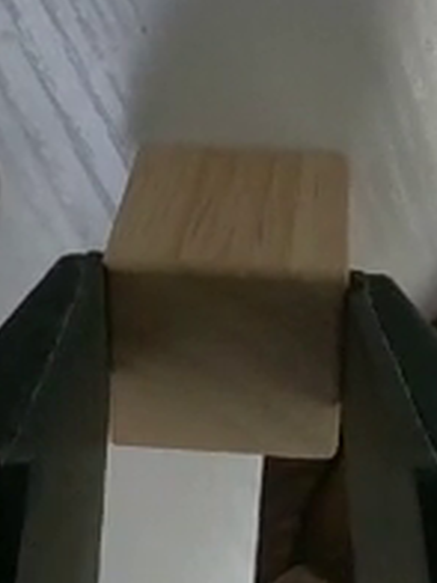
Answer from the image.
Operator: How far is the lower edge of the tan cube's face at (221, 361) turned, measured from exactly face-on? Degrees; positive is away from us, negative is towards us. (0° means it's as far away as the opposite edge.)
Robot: 37
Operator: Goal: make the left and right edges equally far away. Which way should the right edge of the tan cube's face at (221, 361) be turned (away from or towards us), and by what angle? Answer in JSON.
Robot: {"turn": "away", "degrees": 7}
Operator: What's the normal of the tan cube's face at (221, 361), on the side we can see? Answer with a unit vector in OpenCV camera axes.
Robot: x=-0.10, y=0.55, z=-0.83
